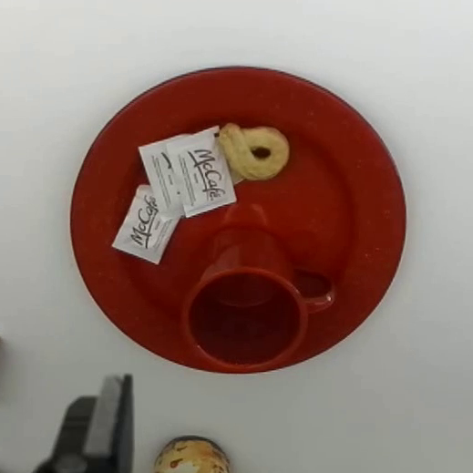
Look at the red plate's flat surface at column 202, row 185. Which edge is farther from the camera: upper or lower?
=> The lower edge.
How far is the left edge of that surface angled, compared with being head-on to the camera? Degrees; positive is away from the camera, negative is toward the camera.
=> 5
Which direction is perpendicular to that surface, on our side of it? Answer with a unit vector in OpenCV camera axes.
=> [-0.04, 0.37, -0.93]
